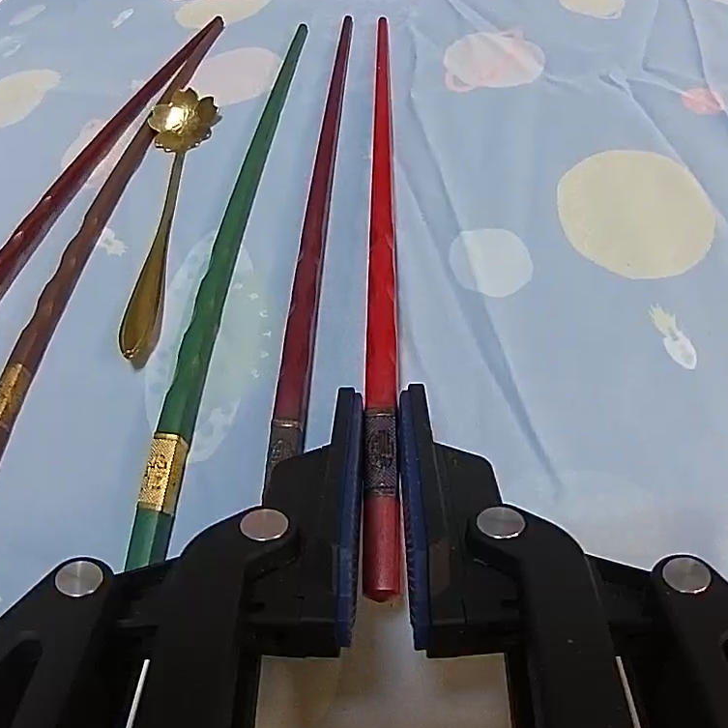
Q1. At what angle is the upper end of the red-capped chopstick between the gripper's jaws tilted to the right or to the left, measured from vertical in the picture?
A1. 0°

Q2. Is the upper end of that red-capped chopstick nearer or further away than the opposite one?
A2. further away

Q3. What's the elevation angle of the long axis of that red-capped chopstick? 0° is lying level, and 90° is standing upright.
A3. 5°

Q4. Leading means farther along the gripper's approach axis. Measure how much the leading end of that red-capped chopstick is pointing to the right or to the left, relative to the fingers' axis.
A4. 0°

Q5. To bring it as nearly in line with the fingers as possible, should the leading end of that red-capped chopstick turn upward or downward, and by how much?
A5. turn it 29° downward

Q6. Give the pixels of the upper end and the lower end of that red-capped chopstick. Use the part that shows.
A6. (382, 17) and (381, 600)

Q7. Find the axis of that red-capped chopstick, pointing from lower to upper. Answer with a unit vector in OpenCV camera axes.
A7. [0.02, -0.81, 0.58]

